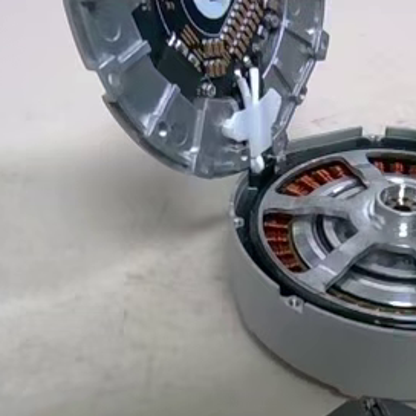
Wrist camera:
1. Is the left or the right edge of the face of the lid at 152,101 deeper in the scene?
the right edge
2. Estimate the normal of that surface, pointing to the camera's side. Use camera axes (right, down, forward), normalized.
(0.76, 0.03, -0.65)
